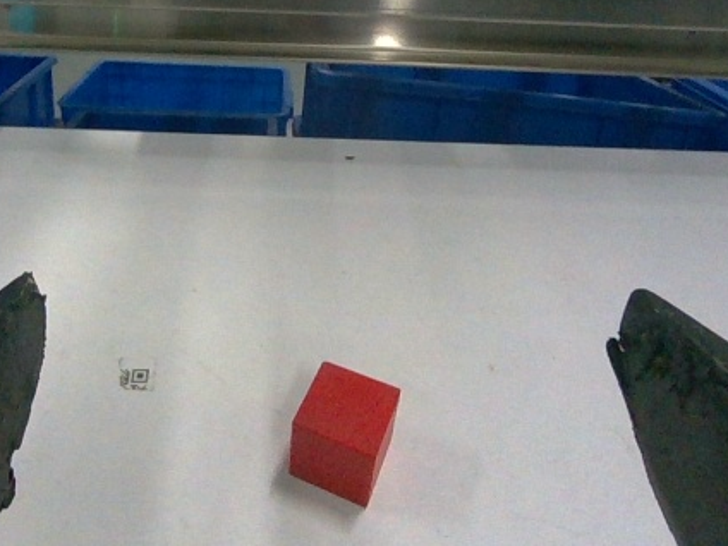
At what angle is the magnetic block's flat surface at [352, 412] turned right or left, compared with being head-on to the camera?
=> Right by 6°.
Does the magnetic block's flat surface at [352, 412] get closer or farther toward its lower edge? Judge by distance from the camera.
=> Closer.
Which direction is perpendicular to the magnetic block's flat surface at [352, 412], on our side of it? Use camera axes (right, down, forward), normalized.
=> [0.09, -0.74, -0.67]
